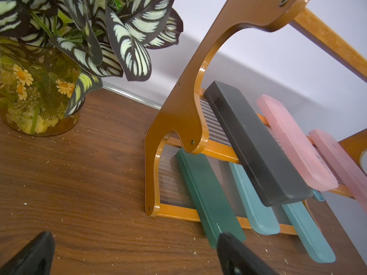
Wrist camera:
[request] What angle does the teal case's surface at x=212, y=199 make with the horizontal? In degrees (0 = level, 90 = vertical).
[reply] 1°
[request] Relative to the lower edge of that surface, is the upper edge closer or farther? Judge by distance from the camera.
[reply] farther
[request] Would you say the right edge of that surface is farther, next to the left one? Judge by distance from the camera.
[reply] yes
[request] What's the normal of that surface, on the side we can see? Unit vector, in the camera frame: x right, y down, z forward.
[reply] (0.55, -0.60, -0.58)
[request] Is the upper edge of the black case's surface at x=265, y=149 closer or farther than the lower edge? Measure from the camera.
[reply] farther
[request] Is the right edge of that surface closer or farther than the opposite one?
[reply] farther
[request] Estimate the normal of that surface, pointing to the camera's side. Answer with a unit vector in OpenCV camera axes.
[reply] (0.55, -0.57, -0.61)
